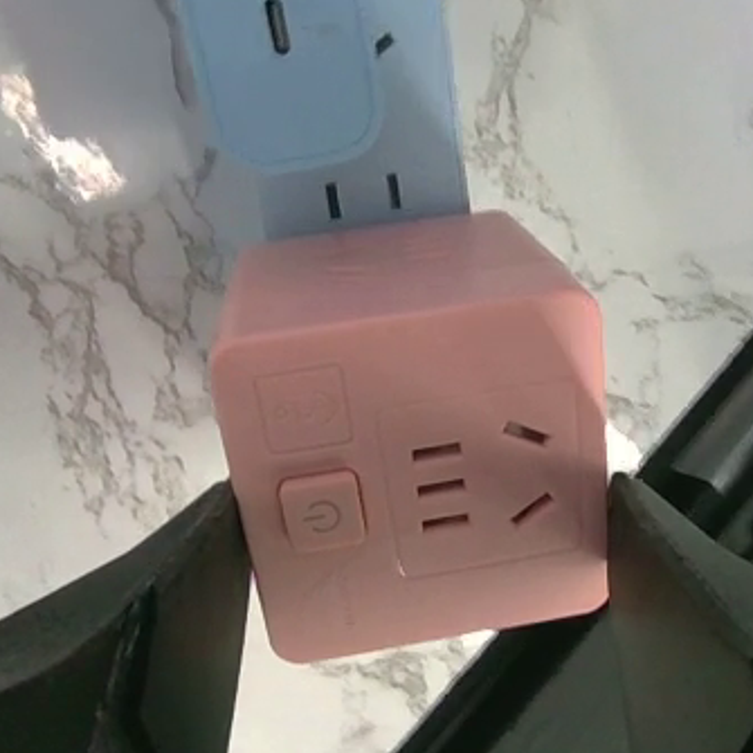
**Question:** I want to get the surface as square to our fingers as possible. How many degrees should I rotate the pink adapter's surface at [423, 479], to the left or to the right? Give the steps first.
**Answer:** Normal (right, down, forward): (0.07, 0.27, -0.96)
Fingers: (0.04, -0.76, 0.65)
Result: Turn it 10 degrees left

